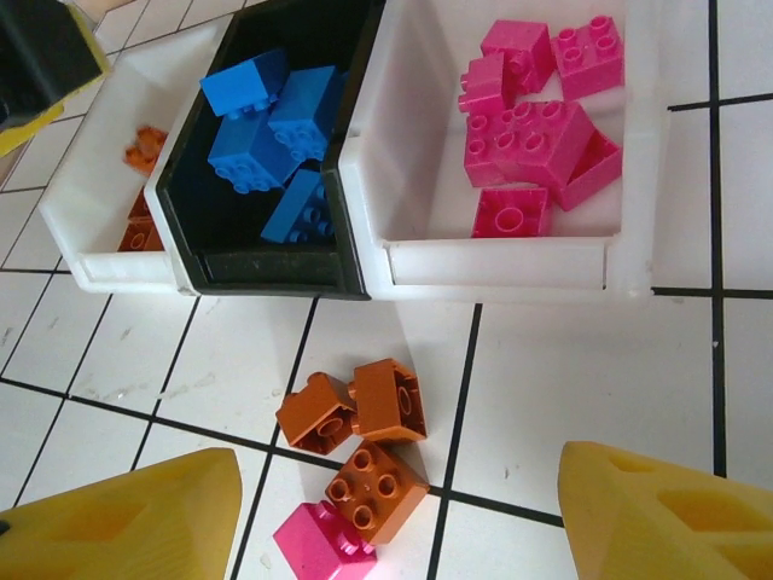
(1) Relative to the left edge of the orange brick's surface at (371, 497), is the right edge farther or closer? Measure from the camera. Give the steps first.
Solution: Normal (right, down, forward): [-0.37, -0.39, -0.84]
Result: Closer.
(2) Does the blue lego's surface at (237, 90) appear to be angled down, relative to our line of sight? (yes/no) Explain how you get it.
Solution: Normal (right, down, forward): [0.02, 0.55, -0.83]
Result: Yes.
